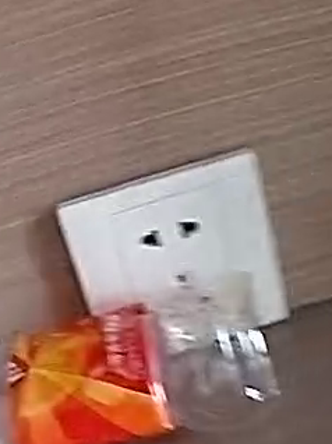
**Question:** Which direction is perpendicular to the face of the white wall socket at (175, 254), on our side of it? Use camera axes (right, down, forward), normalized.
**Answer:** [0.14, 0.35, -0.93]

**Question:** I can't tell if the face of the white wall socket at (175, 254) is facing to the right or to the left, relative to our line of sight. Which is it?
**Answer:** Right.

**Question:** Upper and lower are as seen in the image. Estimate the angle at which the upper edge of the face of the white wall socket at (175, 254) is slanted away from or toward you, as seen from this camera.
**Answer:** 23 degrees toward.

